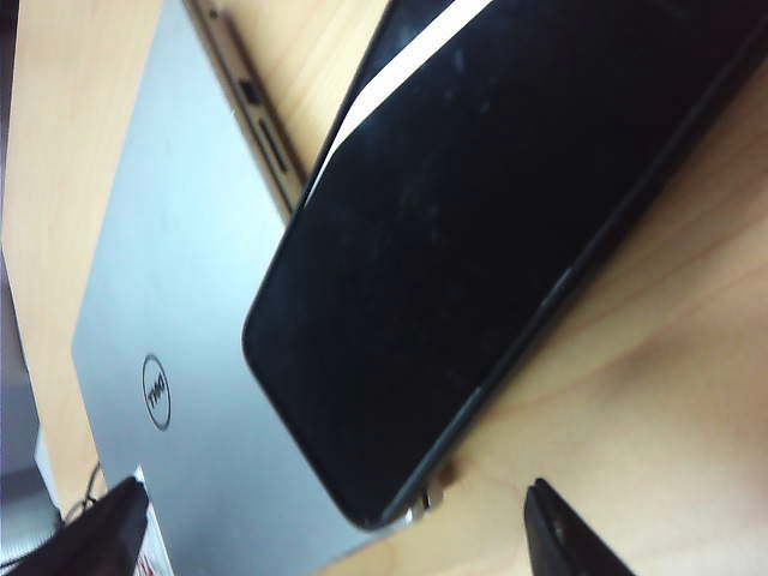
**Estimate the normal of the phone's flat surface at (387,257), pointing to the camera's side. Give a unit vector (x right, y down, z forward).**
[-0.64, 0.00, -0.77]

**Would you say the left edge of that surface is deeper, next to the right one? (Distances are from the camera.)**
Yep

